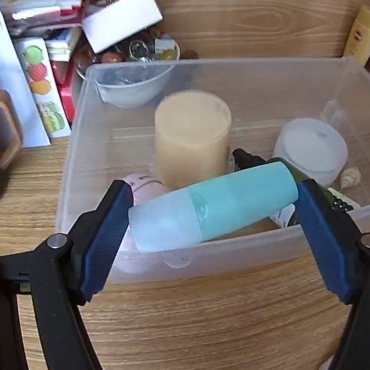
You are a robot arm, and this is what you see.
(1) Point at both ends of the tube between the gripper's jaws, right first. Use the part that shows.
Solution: (294, 178) and (128, 234)
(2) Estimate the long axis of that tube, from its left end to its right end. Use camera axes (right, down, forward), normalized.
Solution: (0.95, -0.30, 0.05)
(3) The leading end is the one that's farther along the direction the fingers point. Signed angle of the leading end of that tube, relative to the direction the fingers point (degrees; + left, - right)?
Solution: -74
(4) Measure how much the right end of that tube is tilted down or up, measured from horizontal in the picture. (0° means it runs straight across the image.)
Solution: Up by 19°.
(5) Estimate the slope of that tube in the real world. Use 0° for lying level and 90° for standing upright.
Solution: 7°.
